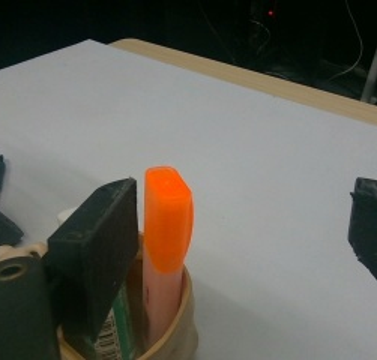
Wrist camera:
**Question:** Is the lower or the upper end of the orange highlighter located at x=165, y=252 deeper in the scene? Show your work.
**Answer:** Ends: upper x=171, y=167; lower x=157, y=347
Axis, lower to upper (right, down, forward): x=0.09, y=-0.86, z=-0.51
Result: lower

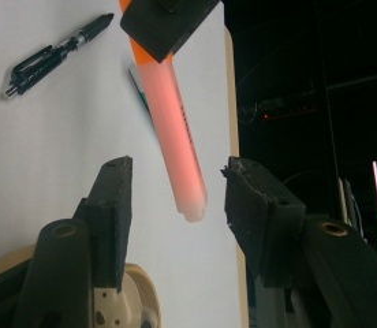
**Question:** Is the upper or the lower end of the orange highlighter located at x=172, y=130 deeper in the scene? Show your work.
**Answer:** Ends: upper x=144, y=35; lower x=199, y=220
Axis, lower to upper (right, down, forward): x=-0.26, y=-0.91, z=-0.32
Result: lower

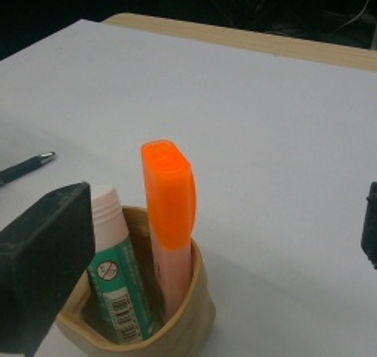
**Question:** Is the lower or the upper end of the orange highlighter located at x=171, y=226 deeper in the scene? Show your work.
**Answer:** Ends: upper x=167, y=140; lower x=174, y=319
Axis, lower to upper (right, down, forward): x=0.00, y=-0.82, z=-0.57
Result: lower

